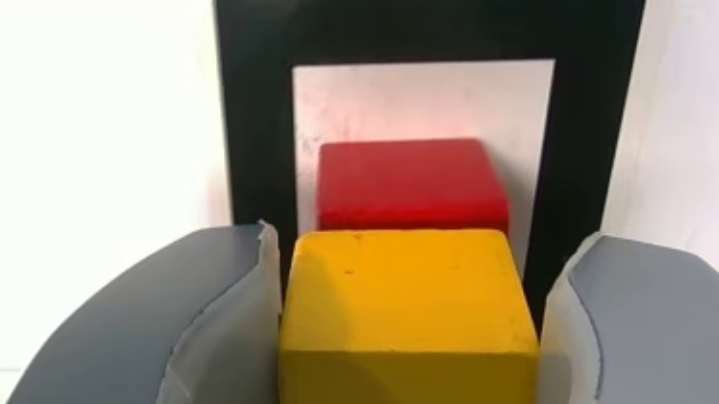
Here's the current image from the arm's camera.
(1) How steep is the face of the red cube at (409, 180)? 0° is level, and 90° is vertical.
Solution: 90 degrees
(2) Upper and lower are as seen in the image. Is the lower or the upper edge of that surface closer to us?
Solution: Lower
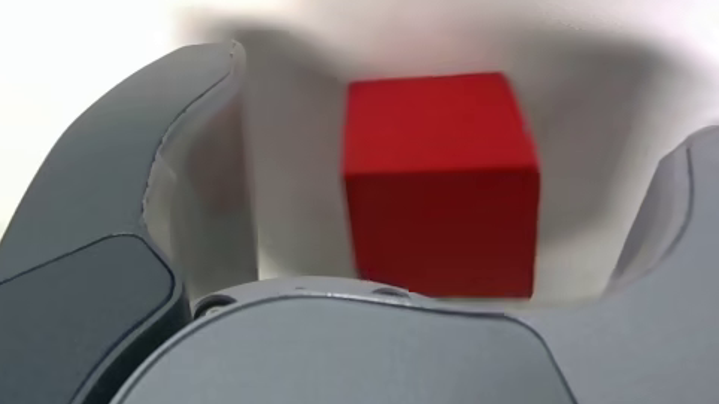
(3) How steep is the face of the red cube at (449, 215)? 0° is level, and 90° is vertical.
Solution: 8 degrees
